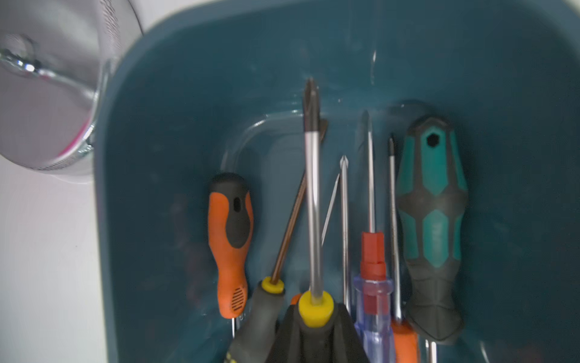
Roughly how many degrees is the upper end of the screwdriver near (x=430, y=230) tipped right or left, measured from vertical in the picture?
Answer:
0 deg
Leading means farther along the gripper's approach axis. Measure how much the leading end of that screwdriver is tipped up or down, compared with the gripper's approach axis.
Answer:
up by 67 deg
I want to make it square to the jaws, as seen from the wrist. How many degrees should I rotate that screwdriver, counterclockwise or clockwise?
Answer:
turn it clockwise by 3 deg
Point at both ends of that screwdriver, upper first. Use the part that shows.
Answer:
(x=429, y=116) and (x=430, y=361)
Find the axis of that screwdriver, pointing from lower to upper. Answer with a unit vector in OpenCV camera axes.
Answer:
[-0.05, -1.00, -0.02]
